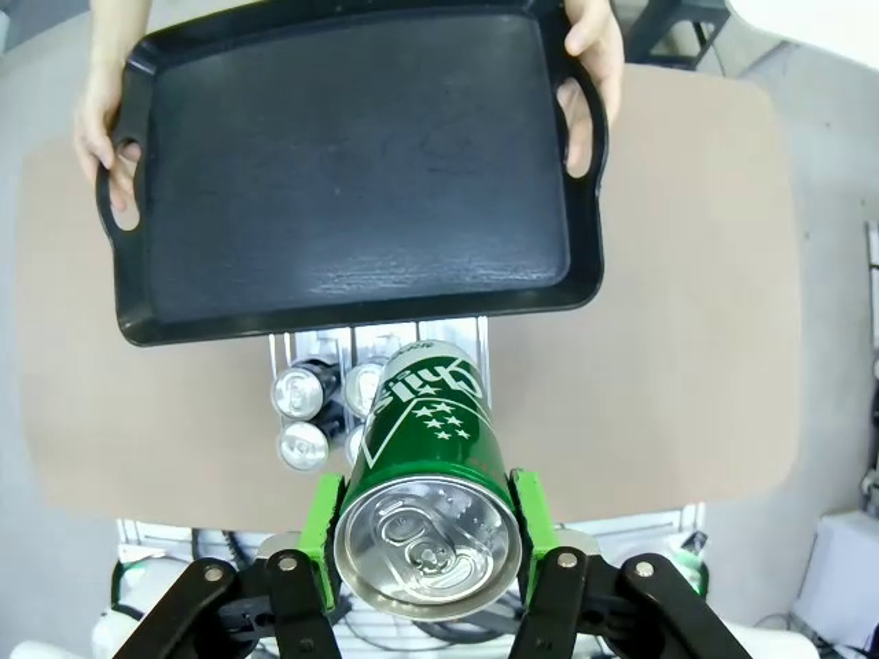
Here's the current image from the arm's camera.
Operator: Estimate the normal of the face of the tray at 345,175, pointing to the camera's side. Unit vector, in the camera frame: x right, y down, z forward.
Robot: (0.01, 0.03, -1.00)
